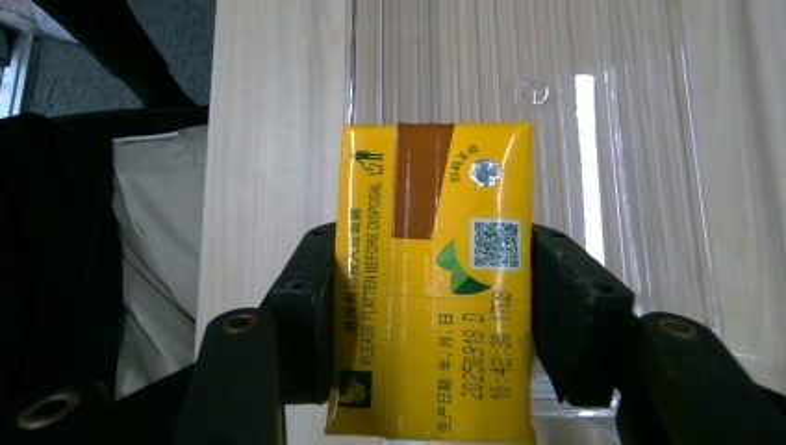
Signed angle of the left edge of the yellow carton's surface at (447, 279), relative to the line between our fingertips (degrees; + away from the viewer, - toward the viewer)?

4

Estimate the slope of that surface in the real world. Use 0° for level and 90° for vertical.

6°.

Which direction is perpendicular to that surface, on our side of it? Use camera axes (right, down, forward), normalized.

x=-0.06, y=-0.06, z=-1.00

